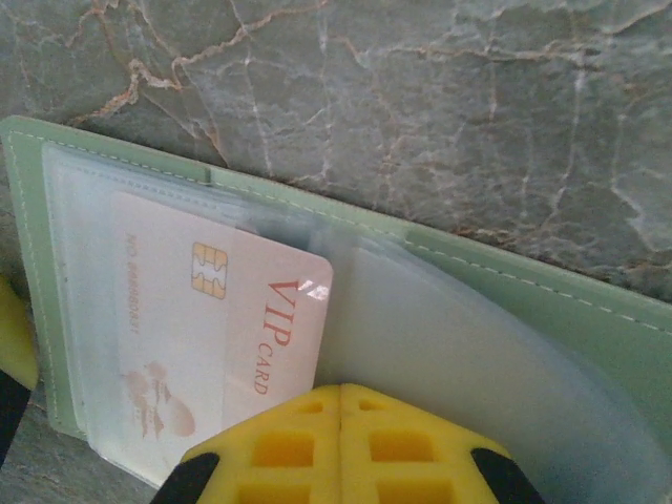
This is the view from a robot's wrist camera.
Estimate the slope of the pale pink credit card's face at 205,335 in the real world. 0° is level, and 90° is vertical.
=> 2°
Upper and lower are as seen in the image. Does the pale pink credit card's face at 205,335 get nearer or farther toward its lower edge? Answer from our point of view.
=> farther
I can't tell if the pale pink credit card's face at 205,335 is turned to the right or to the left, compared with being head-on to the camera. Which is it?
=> left
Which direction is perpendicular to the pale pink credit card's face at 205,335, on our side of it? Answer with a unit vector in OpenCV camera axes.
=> x=-0.36, y=0.31, z=-0.88
